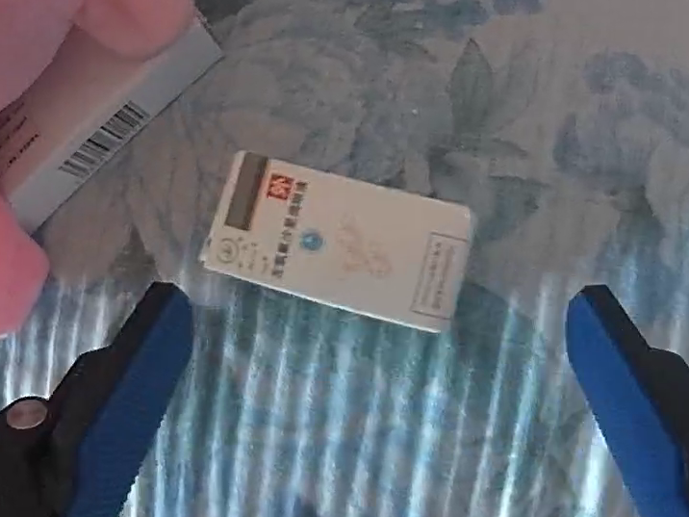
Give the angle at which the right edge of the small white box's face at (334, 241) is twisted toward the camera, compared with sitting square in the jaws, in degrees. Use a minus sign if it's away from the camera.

5

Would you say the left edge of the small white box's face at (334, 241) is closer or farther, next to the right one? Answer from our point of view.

farther

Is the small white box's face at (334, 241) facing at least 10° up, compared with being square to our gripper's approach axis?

yes

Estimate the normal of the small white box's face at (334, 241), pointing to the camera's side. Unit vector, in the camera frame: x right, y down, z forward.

x=-0.14, y=0.01, z=-0.99

